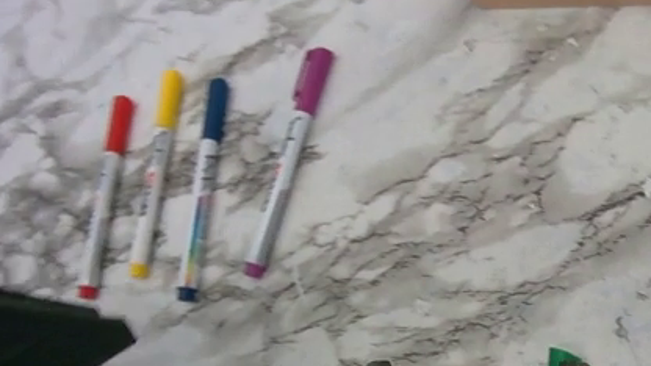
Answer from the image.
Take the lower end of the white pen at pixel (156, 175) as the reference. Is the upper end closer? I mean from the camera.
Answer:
No.
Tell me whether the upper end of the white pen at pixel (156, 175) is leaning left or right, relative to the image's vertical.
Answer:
Right.
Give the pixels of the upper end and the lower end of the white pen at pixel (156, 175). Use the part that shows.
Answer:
(177, 71) and (136, 278)
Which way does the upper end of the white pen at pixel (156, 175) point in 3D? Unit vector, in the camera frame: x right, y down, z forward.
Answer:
(0.13, -0.91, 0.39)
